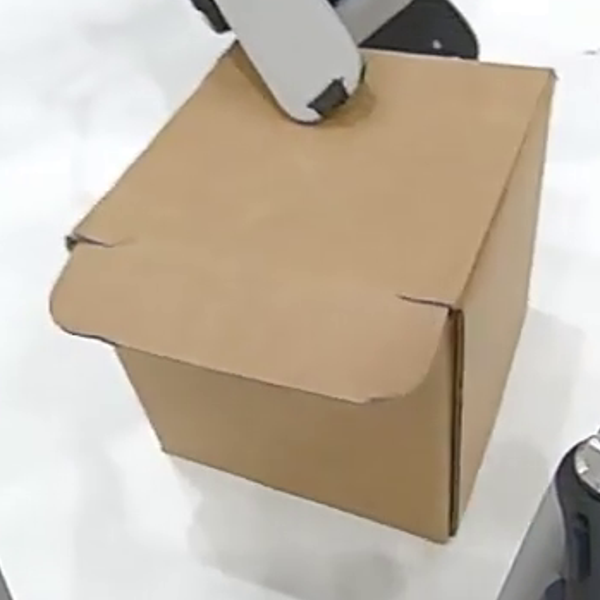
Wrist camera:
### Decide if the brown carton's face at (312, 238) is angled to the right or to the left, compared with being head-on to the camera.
left

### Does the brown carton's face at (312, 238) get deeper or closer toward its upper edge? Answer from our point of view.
deeper

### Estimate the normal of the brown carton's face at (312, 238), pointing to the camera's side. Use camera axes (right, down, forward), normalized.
x=-0.19, y=-0.64, z=-0.75

